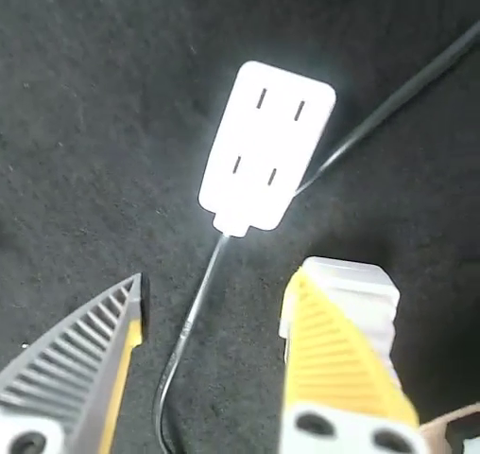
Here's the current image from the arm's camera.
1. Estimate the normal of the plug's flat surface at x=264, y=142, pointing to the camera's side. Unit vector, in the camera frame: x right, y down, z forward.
x=-0.04, y=0.32, z=-0.94
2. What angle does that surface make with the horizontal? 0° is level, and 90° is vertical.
3 degrees
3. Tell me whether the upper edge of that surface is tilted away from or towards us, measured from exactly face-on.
towards
